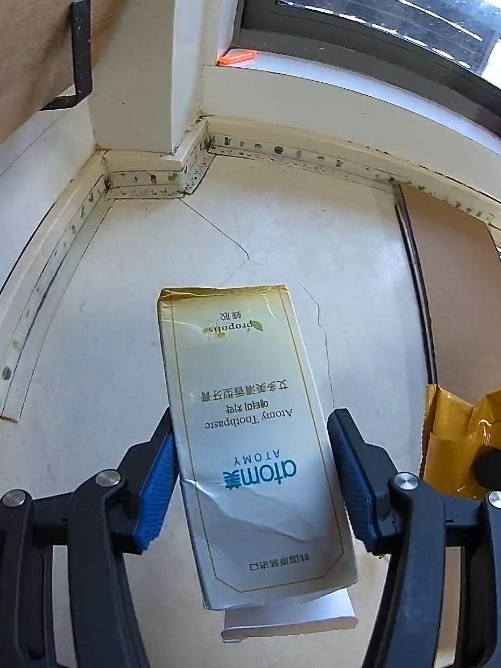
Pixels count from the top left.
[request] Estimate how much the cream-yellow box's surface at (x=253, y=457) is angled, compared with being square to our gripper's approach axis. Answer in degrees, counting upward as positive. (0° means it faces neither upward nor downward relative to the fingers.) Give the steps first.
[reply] Normal (right, down, forward): x=0.07, y=-0.40, z=-0.92
Fingers: x=-0.01, y=-0.27, z=0.96
Result: 39
